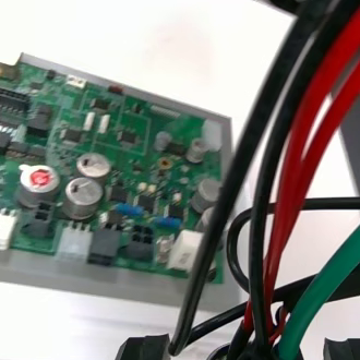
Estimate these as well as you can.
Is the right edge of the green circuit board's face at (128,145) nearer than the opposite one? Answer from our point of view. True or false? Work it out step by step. Normal (right, down, forward): (0.24, -0.62, -0.75)
Result: False.
